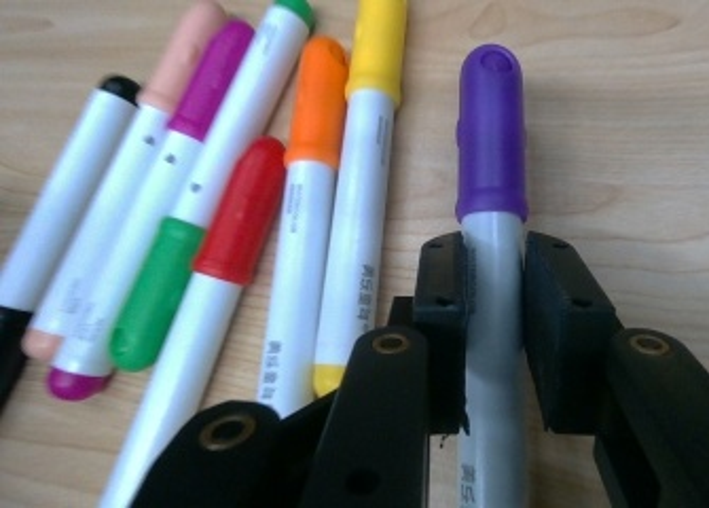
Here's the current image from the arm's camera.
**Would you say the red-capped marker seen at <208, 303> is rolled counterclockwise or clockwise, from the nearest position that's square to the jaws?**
Clockwise

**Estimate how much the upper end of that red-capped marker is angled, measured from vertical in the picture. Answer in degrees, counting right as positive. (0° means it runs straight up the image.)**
22

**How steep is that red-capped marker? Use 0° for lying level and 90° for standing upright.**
0 deg

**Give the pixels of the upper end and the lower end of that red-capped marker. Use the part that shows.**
<276, 139> and <127, 503>

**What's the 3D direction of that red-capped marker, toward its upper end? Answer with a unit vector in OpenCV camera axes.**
x=0.33, y=-0.94, z=0.12

